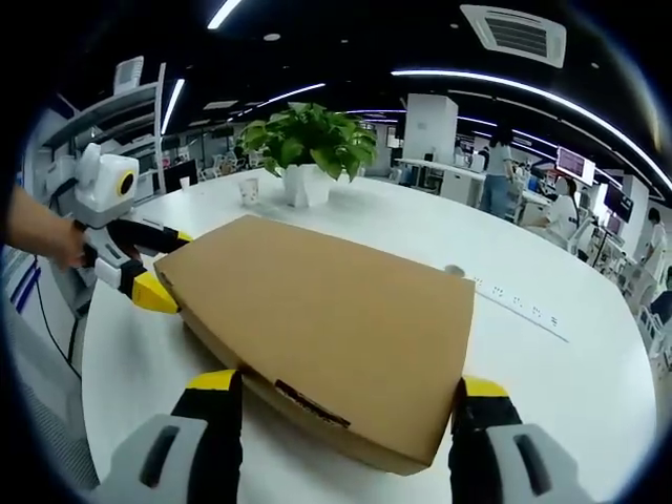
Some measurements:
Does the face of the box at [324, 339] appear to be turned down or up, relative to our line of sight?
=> Up.
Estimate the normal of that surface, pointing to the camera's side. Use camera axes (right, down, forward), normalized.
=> x=0.00, y=-0.88, z=-0.48
